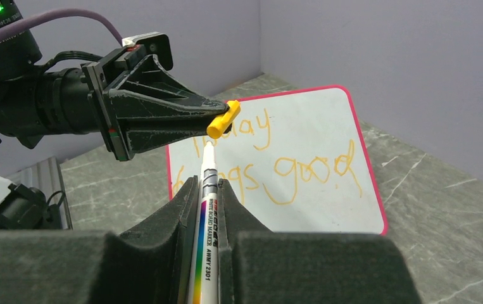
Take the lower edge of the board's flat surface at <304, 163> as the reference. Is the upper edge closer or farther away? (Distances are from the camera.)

farther away

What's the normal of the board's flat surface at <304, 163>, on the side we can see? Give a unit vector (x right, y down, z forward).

x=-0.01, y=-0.29, z=-0.96

